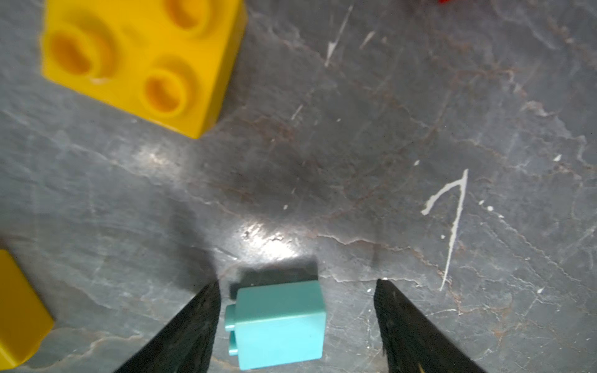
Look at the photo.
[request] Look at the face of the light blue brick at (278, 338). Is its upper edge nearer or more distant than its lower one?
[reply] Nearer
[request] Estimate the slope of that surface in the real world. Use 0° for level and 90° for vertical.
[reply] 0 deg
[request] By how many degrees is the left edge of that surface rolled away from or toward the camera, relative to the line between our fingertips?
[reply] Toward the camera by 8 deg
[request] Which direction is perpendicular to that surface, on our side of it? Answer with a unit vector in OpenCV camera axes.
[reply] x=0.14, y=0.43, z=-0.89
